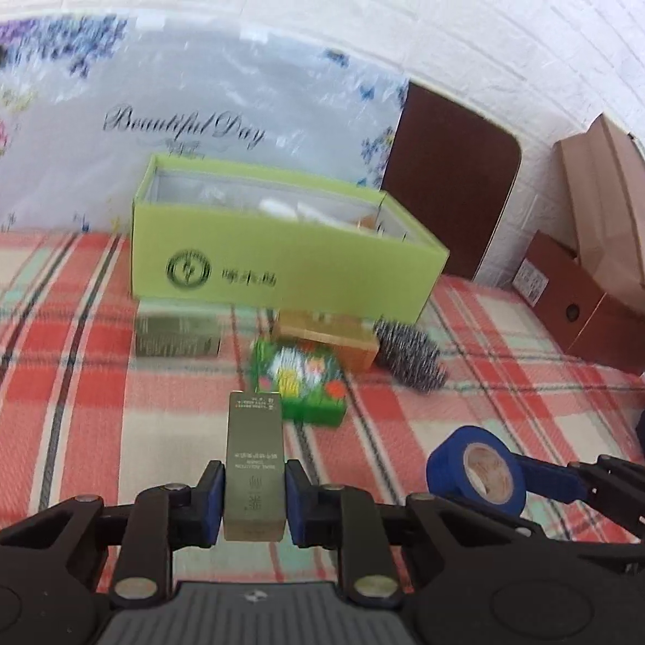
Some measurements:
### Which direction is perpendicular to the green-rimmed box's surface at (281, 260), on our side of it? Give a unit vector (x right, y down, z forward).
(0.24, 0.62, -0.75)

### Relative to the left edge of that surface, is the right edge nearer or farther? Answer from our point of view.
Farther

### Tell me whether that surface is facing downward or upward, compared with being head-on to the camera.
Downward

